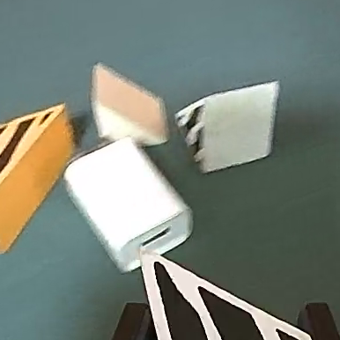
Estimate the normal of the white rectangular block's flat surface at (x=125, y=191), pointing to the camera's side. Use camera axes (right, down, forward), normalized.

x=-0.07, y=-0.61, z=-0.79

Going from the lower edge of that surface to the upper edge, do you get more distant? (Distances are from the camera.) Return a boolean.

true

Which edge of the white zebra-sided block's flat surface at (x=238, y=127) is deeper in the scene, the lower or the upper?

the lower edge

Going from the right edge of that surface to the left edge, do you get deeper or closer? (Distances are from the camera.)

closer

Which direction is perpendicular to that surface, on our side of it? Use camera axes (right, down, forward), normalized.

x=0.28, y=0.69, z=-0.67

